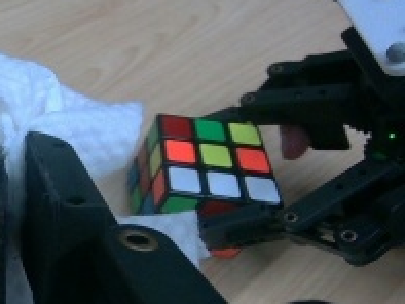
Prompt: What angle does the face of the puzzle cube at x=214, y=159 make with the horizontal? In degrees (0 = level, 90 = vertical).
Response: 1°

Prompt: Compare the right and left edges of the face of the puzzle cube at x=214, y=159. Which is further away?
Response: the right edge

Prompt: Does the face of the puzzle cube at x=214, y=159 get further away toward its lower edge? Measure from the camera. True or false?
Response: false

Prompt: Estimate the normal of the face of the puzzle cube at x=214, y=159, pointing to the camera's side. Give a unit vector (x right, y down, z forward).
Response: [0.36, -0.65, -0.67]

